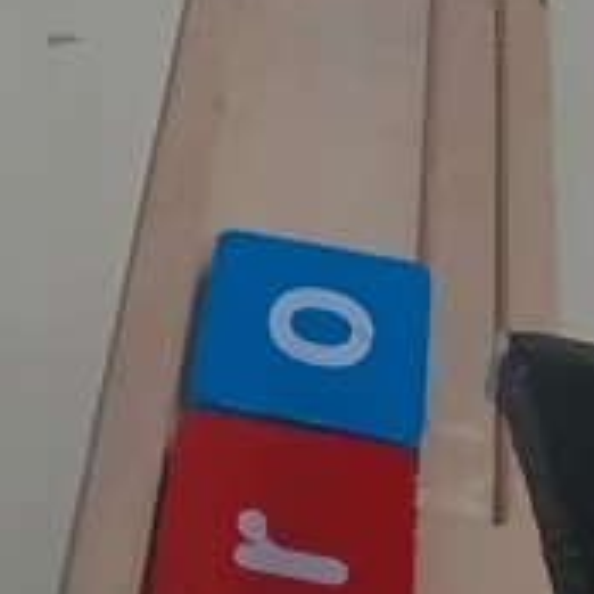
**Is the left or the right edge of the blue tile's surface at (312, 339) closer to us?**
The left edge

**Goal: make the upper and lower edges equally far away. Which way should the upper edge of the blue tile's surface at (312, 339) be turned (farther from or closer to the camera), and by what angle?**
Turn it closer to the camera by 36 deg

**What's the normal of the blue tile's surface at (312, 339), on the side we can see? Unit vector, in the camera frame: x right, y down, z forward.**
(0.17, -0.60, -0.78)

